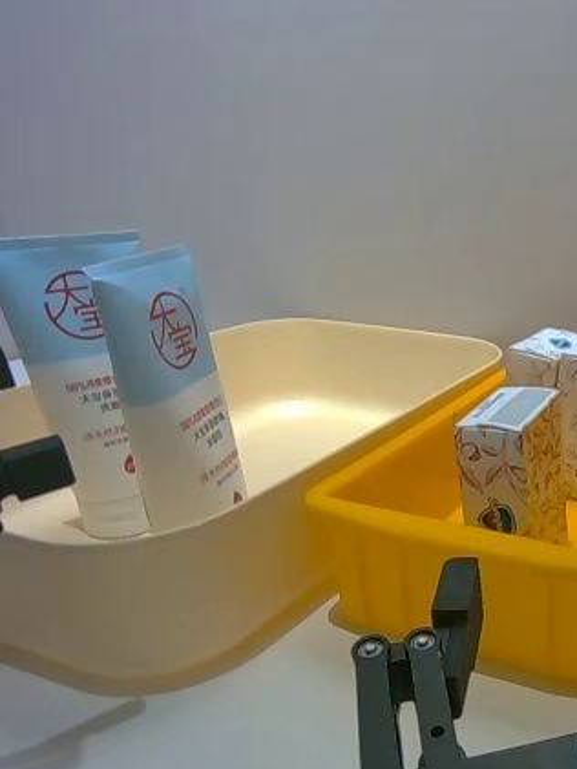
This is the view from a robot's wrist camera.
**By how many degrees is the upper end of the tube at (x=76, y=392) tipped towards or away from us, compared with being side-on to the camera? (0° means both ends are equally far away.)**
towards by 11 deg

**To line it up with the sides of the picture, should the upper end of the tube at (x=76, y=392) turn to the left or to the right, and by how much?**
turn it right by 18 deg

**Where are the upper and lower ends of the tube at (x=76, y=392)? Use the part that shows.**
(x=25, y=236) and (x=124, y=536)

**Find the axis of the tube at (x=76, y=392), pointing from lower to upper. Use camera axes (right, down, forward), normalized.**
x=-0.18, y=-0.96, z=-0.22

